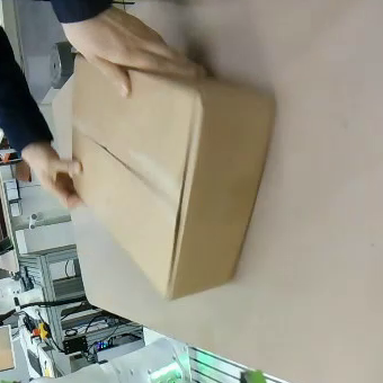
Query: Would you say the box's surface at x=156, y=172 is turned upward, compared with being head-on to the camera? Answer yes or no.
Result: No
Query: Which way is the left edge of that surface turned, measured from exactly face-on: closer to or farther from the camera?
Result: Farther from the camera
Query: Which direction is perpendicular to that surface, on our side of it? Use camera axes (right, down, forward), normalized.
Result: x=-0.82, y=0.13, z=-0.56
